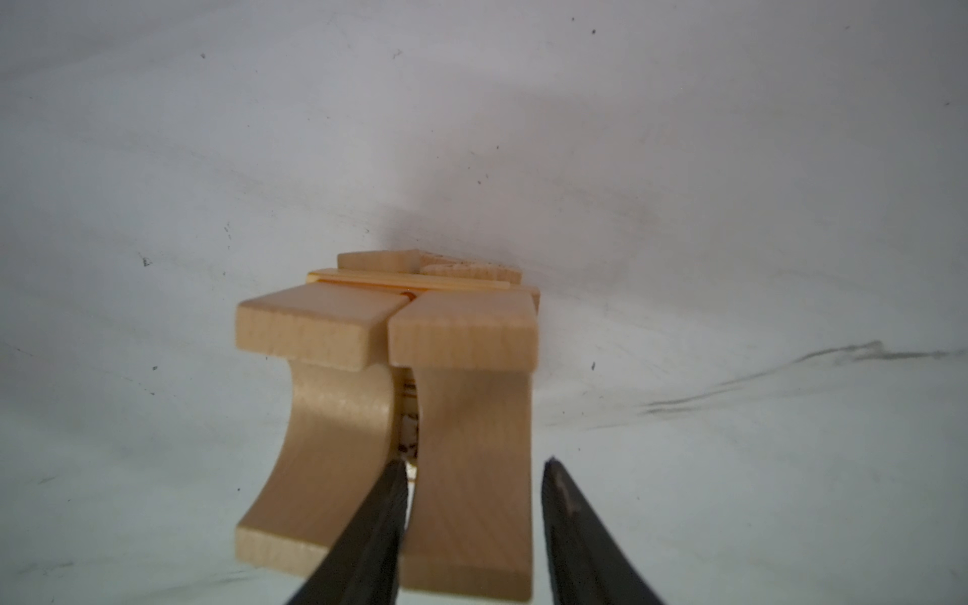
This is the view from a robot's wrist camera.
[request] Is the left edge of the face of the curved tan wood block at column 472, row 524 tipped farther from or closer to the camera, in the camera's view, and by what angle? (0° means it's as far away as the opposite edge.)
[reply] Farther by 4 deg
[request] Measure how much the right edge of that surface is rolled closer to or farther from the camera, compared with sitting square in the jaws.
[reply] Closer by 4 deg
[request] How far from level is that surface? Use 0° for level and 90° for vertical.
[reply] 38 deg
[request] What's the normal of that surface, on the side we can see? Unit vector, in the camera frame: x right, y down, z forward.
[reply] x=-0.03, y=-0.45, z=-0.89
